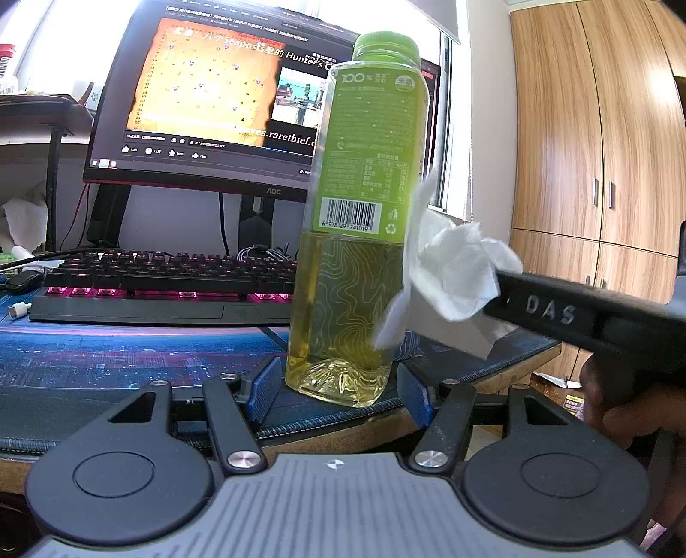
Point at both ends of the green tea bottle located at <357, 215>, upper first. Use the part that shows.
<389, 31> and <323, 401>
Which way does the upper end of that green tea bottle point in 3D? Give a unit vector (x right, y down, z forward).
x=0.18, y=-0.98, z=-0.13
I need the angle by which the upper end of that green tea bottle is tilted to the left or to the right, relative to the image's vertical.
10 deg right.
